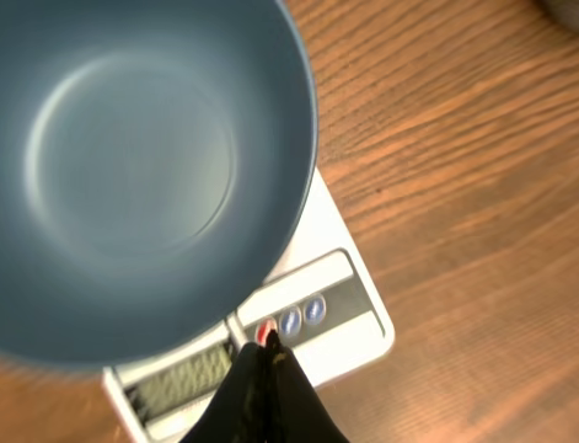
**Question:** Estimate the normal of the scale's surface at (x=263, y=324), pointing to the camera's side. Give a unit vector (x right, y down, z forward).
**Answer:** [0.04, 0.04, -1.00]

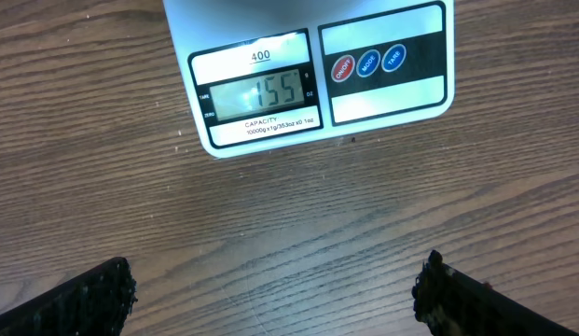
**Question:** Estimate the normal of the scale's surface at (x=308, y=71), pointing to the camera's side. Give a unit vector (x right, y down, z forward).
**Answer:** [0.03, 0.31, -0.95]

